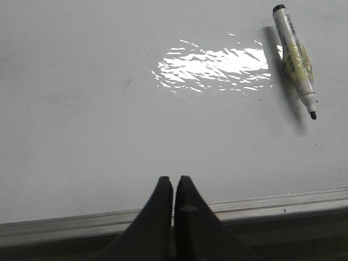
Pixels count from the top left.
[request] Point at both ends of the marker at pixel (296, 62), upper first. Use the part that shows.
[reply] (277, 5) and (315, 119)
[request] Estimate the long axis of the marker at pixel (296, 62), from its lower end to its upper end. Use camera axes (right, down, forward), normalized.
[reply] (-0.15, -0.95, 0.28)
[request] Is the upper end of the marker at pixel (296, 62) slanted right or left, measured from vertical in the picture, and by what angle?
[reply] 19 deg left.
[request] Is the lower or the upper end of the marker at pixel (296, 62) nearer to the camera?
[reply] Lower.
